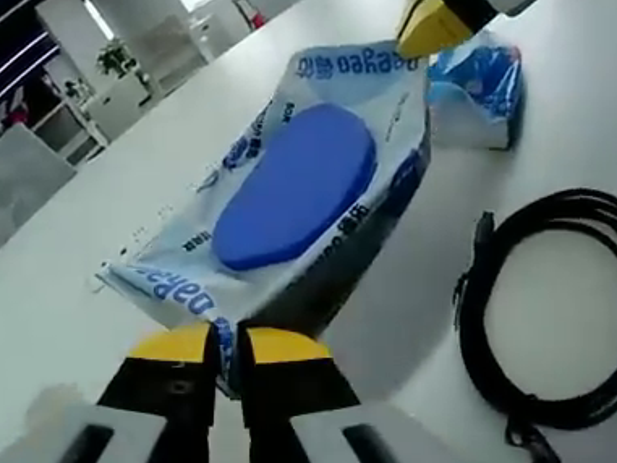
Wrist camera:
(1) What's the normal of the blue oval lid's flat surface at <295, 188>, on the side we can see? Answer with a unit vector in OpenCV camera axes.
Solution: x=-0.44, y=-0.59, z=-0.68
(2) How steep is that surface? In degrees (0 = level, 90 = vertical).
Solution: 3 degrees
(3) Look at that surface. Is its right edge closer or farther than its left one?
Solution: Closer
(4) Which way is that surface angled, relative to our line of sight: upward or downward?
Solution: Up
